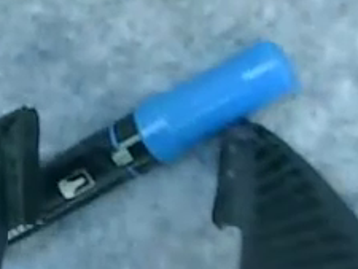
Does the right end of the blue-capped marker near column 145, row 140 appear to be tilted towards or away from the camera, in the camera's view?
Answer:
towards
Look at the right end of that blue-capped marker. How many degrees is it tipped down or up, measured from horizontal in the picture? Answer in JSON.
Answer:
{"direction": "up", "degrees": 30}
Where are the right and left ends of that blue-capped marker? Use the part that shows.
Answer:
column 287, row 59 and column 1, row 222
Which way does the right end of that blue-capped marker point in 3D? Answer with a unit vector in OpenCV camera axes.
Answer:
x=0.83, y=-0.47, z=-0.32
